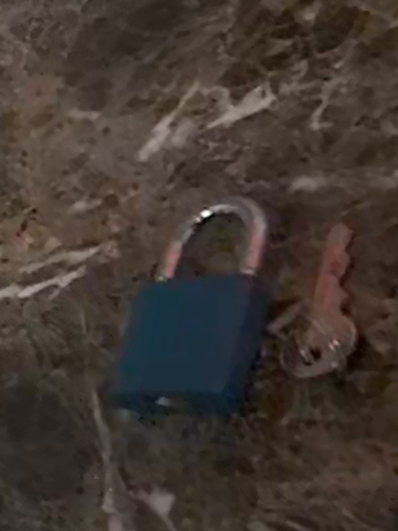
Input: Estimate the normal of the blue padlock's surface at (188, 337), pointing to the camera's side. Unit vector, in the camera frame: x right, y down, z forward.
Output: (-0.55, -0.47, -0.69)
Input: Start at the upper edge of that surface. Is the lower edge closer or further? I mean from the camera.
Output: closer
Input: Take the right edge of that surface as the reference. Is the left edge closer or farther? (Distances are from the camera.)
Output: farther
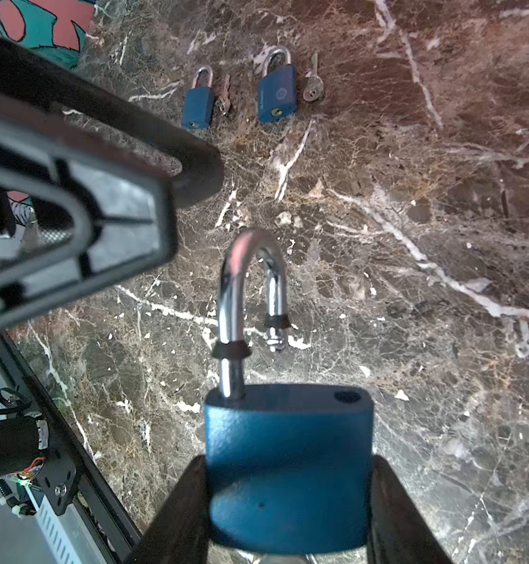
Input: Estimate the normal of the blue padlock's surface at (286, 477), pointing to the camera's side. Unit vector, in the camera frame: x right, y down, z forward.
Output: (-0.08, 0.10, -0.99)
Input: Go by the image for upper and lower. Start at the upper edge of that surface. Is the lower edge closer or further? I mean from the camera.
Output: further
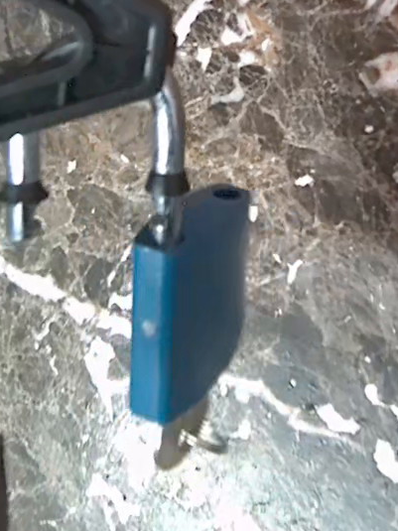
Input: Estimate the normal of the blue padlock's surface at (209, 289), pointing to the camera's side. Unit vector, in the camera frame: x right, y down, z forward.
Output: (0.87, 0.17, -0.47)
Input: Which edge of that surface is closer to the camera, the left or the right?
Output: the left edge
